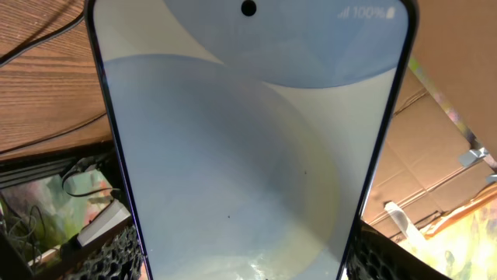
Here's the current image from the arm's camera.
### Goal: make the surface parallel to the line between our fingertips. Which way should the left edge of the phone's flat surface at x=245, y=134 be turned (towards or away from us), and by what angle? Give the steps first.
Normal (right, down, forward): (-0.04, 0.42, -0.91)
Line between the fingertips: (1.00, 0.01, 0.00)
Result: Turn it 2° towards us.

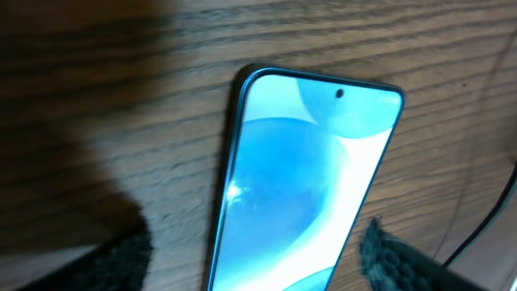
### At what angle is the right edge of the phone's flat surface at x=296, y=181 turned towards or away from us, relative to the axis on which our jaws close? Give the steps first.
Normal (right, down, forward): (0.39, 0.44, -0.81)
Line between the fingertips: (1.00, 0.01, 0.00)
Result: 23° away from us.

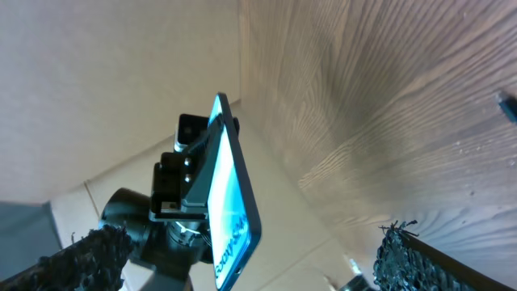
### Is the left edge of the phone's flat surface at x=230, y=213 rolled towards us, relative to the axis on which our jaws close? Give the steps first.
Normal (right, down, forward): (-0.91, -0.13, -0.39)
Line between the fingertips: (1.00, 0.01, 0.00)
Result: No.

